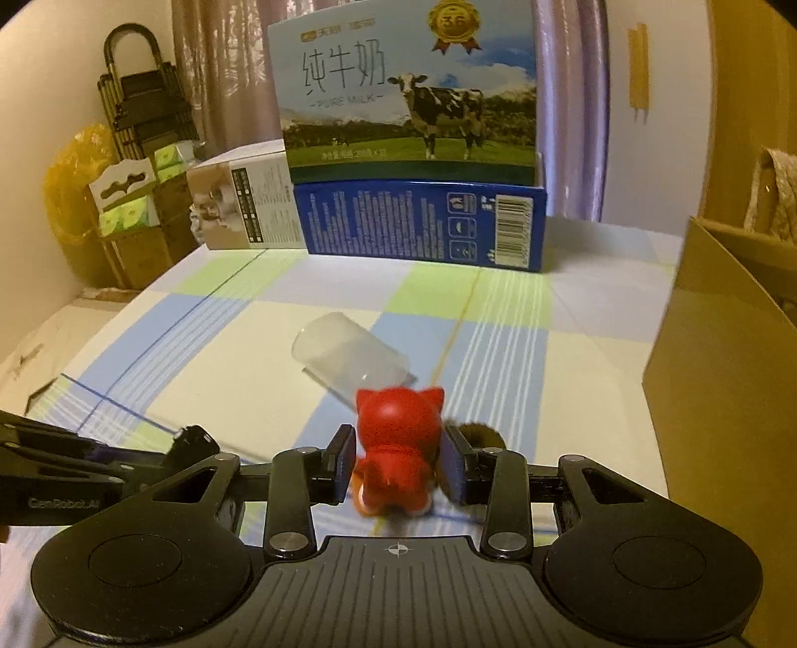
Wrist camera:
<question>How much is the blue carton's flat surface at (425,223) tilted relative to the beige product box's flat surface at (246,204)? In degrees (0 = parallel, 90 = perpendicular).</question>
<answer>5 deg.</answer>
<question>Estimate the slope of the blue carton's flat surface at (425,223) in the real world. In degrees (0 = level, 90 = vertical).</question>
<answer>88 deg.</answer>
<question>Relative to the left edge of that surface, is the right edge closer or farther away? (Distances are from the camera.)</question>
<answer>Closer.</answer>
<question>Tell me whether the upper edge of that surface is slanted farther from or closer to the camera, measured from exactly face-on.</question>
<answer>Closer to the camera.</answer>
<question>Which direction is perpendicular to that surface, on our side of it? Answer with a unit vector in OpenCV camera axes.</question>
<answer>(-0.32, 0.55, -0.77)</answer>
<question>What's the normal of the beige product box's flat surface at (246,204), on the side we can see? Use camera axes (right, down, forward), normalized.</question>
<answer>(-0.24, 0.58, -0.78)</answer>
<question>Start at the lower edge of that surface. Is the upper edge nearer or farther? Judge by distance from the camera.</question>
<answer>Nearer.</answer>
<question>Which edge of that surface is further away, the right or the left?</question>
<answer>The left edge.</answer>
